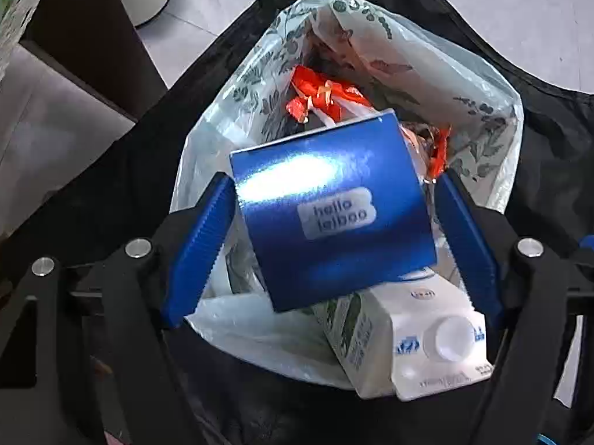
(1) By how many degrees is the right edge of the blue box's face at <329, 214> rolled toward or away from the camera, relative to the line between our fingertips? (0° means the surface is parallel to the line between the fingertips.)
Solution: 6° away
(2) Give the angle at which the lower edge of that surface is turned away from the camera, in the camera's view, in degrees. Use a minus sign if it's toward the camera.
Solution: 5
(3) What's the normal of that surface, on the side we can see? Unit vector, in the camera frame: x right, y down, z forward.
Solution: [0.02, 0.11, -0.99]
